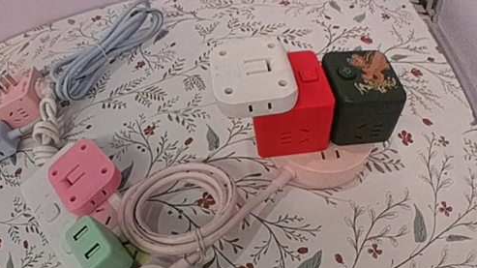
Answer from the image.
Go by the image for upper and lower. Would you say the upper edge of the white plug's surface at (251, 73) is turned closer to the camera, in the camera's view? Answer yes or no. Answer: No.
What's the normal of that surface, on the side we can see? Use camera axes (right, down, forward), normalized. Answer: [-0.10, -0.58, -0.81]
